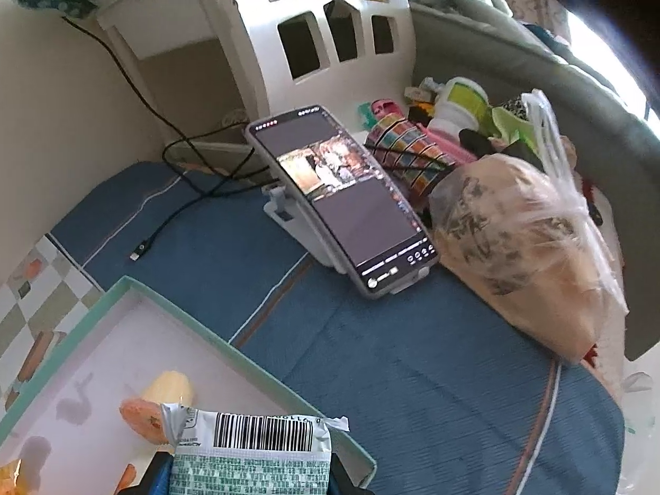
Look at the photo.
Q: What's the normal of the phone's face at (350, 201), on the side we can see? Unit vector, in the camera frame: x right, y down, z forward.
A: [0.24, -0.35, -0.91]
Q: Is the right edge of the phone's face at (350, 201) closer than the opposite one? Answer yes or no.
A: no
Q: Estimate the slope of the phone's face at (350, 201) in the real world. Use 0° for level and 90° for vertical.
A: 29°
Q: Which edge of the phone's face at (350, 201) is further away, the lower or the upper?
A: the upper edge
